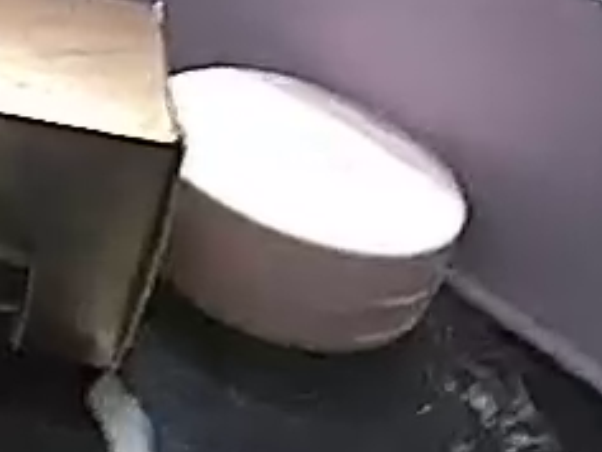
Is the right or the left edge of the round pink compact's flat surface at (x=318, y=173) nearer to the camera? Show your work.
Normal (right, down, forward): [0.33, -0.80, -0.51]
Result: the left edge
